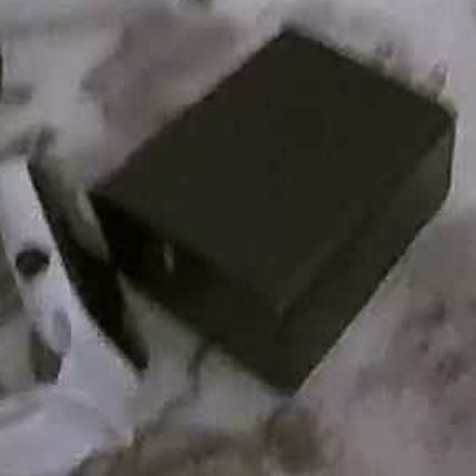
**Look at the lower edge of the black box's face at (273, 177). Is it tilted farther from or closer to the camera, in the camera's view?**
Closer.

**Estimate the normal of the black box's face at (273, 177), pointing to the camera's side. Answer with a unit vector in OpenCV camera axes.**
(-0.06, -0.58, -0.81)

